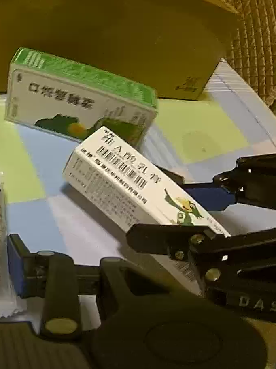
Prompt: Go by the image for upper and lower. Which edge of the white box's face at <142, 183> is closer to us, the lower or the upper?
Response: Lower.

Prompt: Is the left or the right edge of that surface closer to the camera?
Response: Left.

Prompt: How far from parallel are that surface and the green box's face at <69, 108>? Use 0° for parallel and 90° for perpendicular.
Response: 89 deg.

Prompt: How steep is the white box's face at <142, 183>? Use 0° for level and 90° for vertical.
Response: 4 deg.

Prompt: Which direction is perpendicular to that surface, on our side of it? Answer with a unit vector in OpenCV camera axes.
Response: x=0.47, y=-0.59, z=-0.66

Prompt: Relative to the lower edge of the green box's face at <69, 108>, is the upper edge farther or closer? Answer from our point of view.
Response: Closer.

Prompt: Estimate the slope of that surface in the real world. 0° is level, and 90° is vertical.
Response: 87 deg.

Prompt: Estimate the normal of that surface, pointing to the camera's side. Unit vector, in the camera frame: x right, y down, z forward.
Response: x=-0.02, y=0.75, z=-0.66

